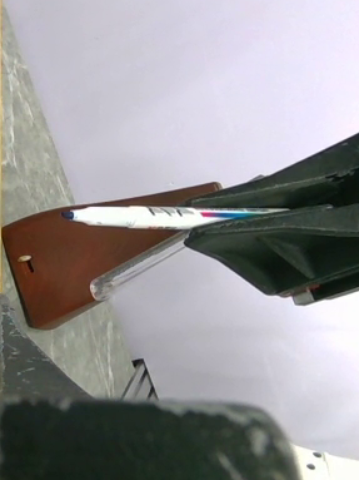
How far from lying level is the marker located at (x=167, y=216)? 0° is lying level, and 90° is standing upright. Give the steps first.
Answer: Ends: left (x=61, y=218); right (x=286, y=214)
Axis, right to left (right, down, forward): [-0.80, 0.03, -0.60]
Up: [0.94, -0.32, -0.12]
Result: 43°
